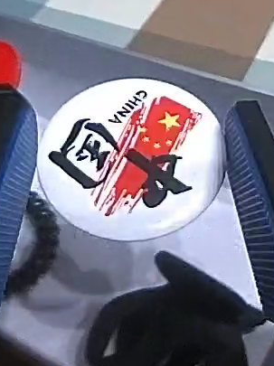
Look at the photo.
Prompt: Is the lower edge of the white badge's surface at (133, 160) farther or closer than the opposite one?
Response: Closer.

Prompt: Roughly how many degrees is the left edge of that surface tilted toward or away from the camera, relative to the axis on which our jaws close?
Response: Away by 4 degrees.

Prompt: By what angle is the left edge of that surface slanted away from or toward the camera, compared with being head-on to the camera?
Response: Away by 5 degrees.

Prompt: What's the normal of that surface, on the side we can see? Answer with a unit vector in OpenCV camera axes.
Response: (-0.07, -0.41, -0.91)

